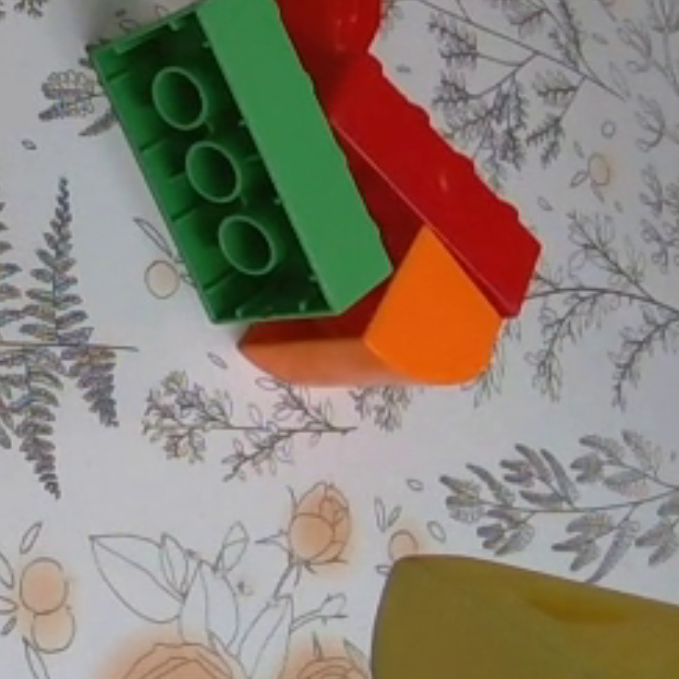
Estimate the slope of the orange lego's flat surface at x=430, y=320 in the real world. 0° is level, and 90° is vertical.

1°

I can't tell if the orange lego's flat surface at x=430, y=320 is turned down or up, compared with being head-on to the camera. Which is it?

up

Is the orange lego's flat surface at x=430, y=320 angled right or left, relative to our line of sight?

right

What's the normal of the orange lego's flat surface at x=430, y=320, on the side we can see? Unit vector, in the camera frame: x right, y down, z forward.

(0.75, -0.07, -0.66)

